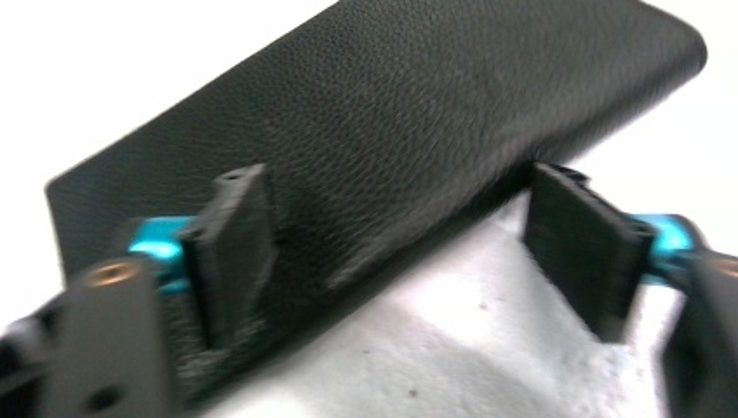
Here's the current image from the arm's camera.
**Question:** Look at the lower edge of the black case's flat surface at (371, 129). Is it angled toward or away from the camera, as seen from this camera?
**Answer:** toward

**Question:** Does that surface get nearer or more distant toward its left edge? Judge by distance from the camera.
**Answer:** more distant

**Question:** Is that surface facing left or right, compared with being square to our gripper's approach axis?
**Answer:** left

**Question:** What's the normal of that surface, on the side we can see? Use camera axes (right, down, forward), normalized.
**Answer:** (-0.22, -0.41, -0.88)

